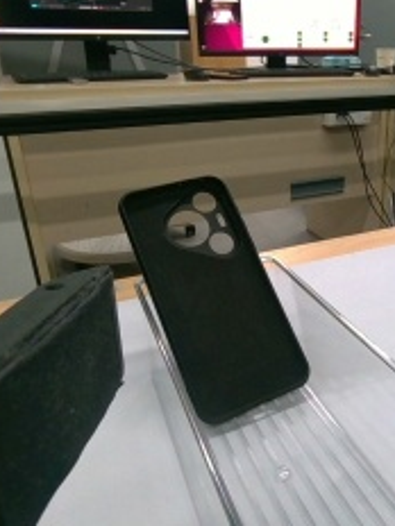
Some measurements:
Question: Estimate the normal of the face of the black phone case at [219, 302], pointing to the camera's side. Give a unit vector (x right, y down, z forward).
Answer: x=0.14, y=-0.43, z=-0.89

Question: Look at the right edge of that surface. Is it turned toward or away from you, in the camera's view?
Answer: away

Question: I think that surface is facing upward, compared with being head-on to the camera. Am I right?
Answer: yes

